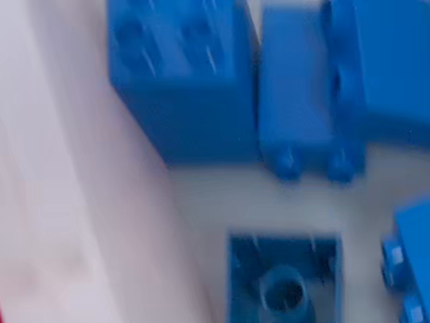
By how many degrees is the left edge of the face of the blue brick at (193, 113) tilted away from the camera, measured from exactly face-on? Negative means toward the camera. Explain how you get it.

Normal (right, down, forward): [-0.01, 0.88, -0.47]
Result: 3

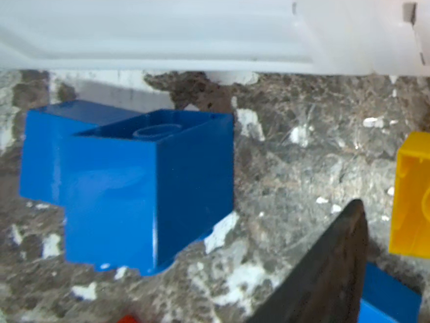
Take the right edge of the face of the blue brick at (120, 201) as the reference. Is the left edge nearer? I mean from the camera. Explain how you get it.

Normal (right, down, forward): [-0.64, 0.31, -0.70]
Result: no

